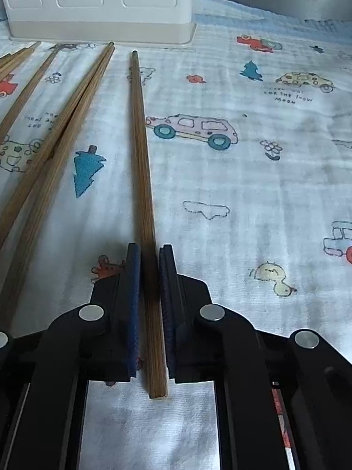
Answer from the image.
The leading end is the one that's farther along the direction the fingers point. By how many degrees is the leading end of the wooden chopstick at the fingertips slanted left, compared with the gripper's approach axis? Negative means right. 4
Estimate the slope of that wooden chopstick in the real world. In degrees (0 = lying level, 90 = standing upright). 0°
